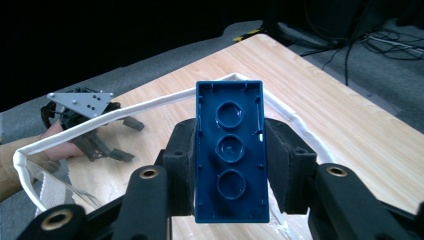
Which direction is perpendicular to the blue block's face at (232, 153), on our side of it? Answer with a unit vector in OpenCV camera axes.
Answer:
(-0.02, -0.23, -0.97)
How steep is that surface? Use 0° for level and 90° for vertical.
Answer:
25 deg
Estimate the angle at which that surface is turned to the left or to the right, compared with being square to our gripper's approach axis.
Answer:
left by 2 deg
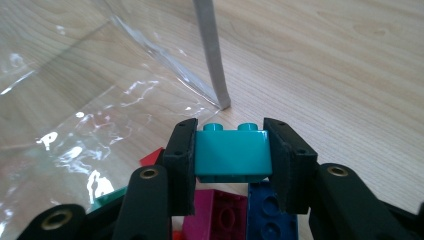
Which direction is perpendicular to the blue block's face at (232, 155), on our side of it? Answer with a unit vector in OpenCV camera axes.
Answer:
(0.04, -0.42, -0.91)
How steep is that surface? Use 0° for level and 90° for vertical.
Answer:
10 deg
